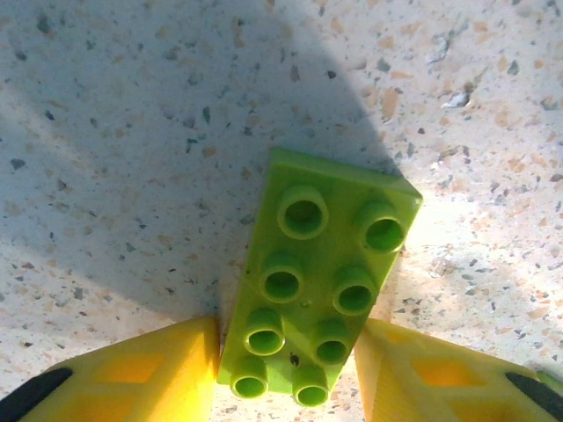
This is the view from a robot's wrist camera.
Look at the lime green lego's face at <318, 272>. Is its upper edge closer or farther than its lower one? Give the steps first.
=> Normal (right, down, forward): (-0.01, 0.45, -0.89)
Result: Closer
